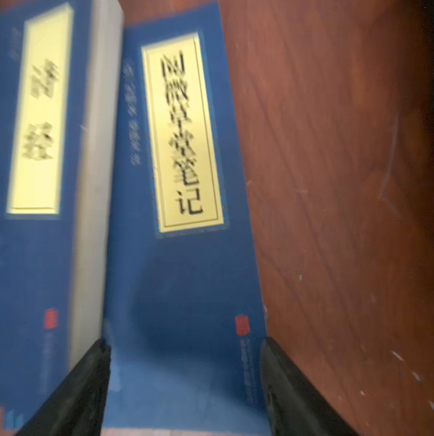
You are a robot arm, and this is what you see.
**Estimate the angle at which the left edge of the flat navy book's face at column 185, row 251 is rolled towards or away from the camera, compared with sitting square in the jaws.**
7 deg away.

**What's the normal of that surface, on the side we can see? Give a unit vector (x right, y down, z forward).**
x=-0.02, y=-0.08, z=-1.00

